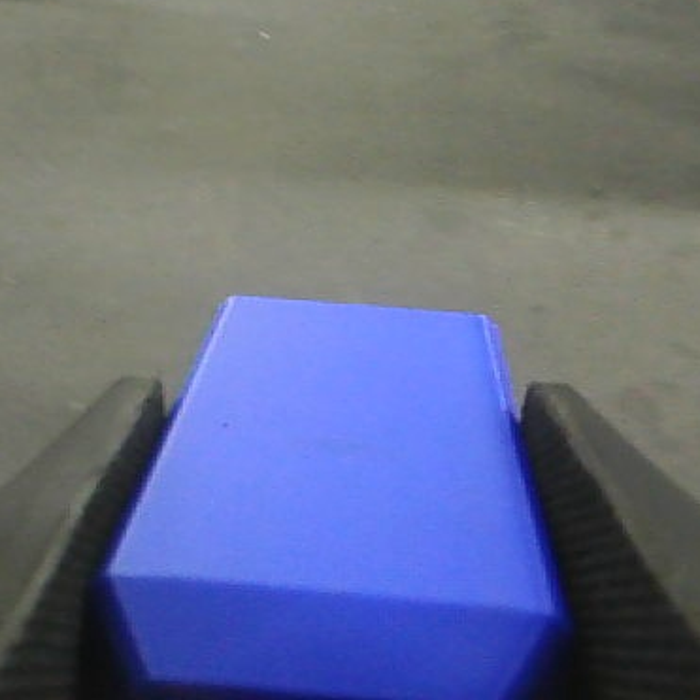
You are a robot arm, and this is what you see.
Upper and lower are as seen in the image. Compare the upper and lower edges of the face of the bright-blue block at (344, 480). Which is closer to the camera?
the lower edge
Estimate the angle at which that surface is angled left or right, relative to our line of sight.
7° right
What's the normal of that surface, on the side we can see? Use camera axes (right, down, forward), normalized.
[0.07, -0.88, -0.47]
